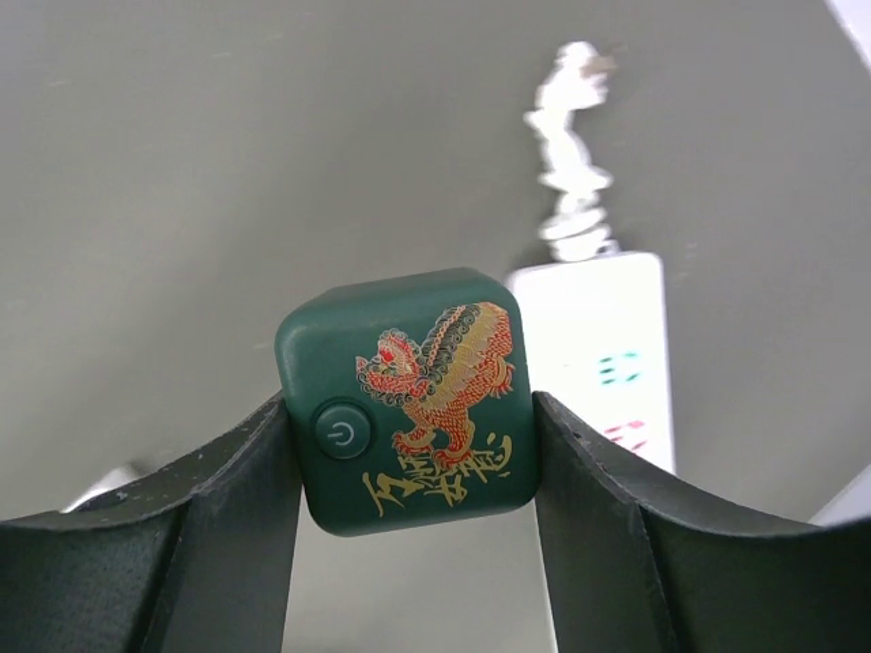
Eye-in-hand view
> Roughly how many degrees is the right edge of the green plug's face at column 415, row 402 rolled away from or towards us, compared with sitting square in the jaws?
0 deg
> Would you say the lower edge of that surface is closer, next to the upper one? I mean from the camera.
no
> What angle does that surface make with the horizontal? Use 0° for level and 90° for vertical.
8 deg
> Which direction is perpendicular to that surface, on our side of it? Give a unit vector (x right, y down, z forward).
[0.01, 0.11, -0.99]
